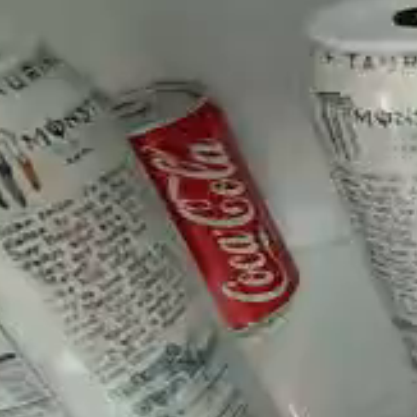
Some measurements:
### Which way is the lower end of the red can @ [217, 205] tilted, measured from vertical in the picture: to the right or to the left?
to the right

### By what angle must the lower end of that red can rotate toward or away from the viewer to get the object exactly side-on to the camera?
turn it toward the viewer by 22 deg

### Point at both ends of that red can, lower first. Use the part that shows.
[273, 316] and [158, 84]

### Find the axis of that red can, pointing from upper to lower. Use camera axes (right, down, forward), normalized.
[0.35, 0.86, 0.37]

